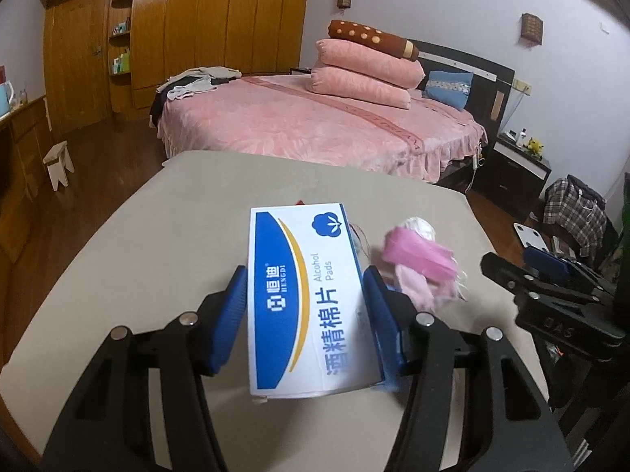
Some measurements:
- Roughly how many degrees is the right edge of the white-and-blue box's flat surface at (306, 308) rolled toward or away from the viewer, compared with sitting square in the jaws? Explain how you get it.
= Normal (right, down, forward): (0.05, -0.62, -0.78)
Line between the fingertips: (1.00, 0.00, 0.04)
Result: 1 degree away
